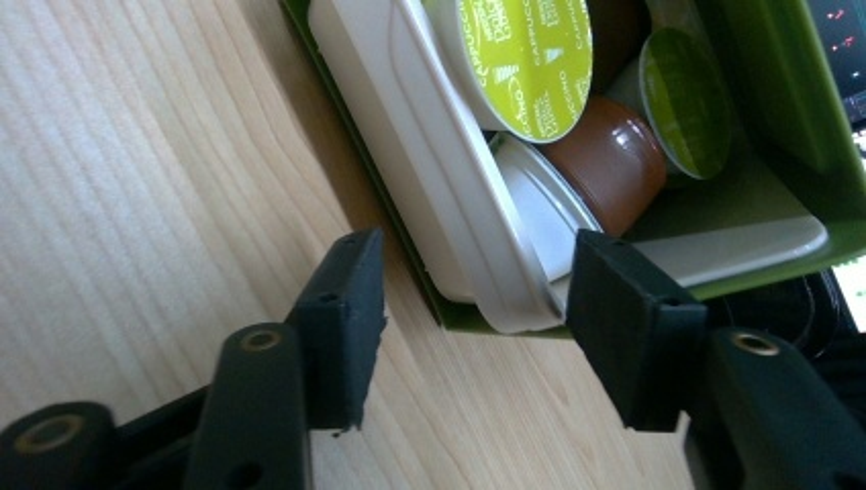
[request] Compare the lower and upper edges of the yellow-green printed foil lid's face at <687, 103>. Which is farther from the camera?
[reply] upper
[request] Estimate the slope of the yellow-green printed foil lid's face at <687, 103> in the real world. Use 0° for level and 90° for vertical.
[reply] 27 degrees
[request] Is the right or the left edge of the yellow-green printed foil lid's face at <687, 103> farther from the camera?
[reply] right
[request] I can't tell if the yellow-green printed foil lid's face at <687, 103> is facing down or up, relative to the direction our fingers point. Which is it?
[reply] up
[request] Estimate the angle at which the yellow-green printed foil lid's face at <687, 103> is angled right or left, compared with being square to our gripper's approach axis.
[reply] right by 30 degrees
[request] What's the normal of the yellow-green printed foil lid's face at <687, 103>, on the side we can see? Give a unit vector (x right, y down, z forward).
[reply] [0.48, -0.11, -0.87]
